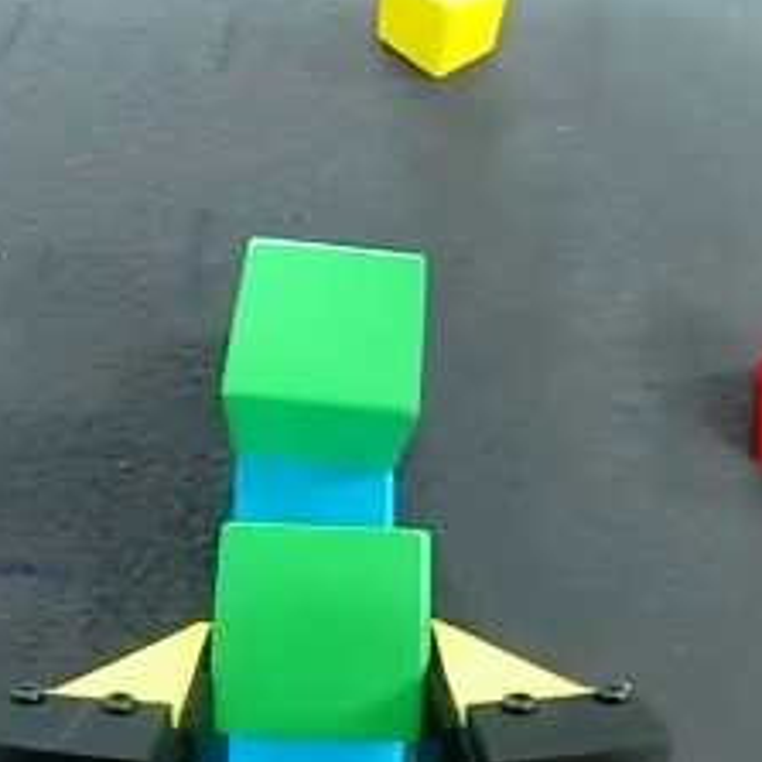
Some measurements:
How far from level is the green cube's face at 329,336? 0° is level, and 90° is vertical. 0 degrees
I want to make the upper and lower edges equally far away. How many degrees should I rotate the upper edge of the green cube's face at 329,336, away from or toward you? turn it 28 degrees toward me
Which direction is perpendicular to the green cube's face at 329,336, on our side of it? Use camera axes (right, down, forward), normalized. (0.09, -0.42, -0.90)
